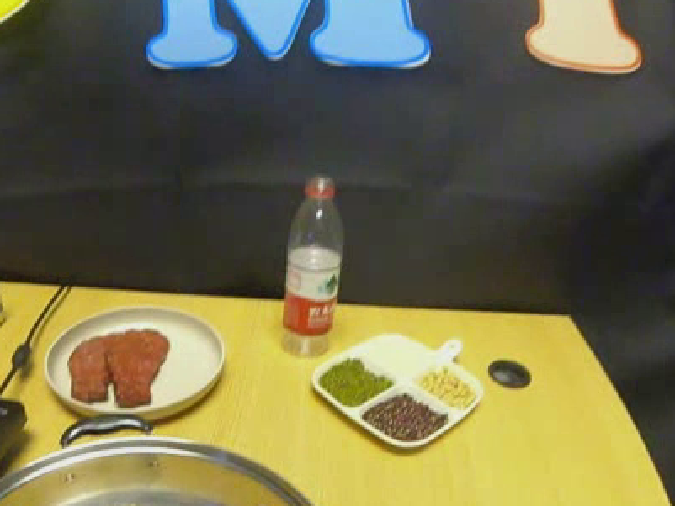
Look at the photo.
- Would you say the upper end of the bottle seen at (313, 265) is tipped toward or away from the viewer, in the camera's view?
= Toward
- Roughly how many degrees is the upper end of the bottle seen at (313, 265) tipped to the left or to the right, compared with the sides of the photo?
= 5° right
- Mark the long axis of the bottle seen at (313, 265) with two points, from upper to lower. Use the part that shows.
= (319, 175) and (303, 355)
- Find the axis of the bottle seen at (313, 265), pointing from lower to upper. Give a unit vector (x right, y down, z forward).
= (0.09, -0.96, -0.26)
